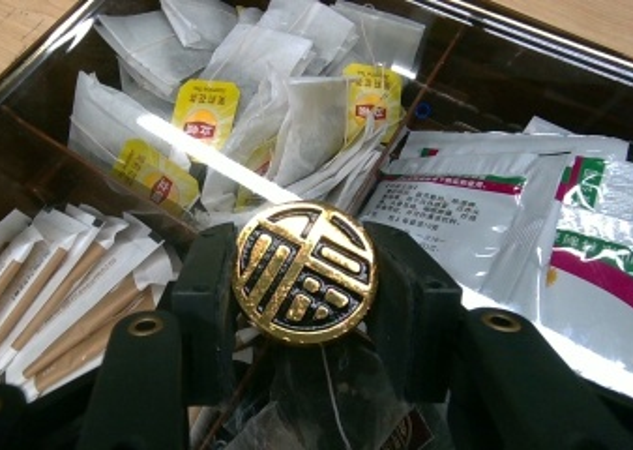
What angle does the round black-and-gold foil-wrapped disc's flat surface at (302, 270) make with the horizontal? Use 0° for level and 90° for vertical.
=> 1 degree.
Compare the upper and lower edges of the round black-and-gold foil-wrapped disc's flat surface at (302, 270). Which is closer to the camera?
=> Lower.
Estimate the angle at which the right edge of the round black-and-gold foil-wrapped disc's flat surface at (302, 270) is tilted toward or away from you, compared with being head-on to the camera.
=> Away by 3 degrees.
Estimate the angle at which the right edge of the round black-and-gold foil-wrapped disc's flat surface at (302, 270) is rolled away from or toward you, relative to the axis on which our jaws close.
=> Toward by 3 degrees.
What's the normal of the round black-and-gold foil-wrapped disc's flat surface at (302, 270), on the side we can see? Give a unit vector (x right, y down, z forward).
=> [0.07, -0.32, -0.95]
